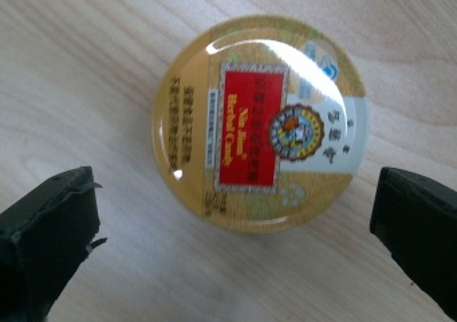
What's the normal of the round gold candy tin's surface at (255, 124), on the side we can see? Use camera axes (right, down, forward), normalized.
[0.07, 0.22, -0.97]

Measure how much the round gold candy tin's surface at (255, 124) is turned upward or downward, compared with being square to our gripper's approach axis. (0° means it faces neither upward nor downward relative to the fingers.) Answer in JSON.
{"direction": "up", "degrees": 5}

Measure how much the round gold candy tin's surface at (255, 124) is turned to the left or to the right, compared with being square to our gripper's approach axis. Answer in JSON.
{"direction": "none", "degrees": 0}

